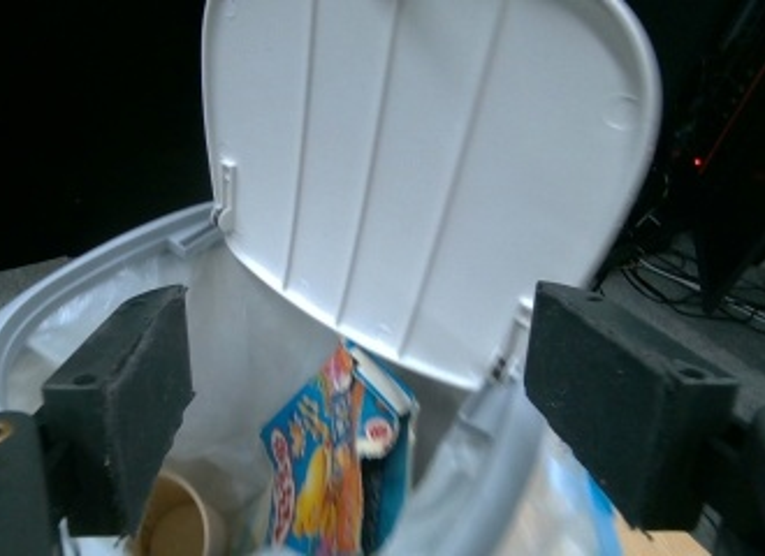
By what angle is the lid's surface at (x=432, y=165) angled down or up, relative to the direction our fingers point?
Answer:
Down by 14 degrees
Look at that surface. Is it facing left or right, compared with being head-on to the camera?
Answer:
Left
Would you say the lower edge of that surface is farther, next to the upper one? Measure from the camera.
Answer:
Yes
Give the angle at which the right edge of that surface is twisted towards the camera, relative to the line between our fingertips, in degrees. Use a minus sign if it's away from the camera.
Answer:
39
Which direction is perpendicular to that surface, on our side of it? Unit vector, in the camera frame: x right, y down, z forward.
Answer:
(-0.53, 0.41, -0.75)
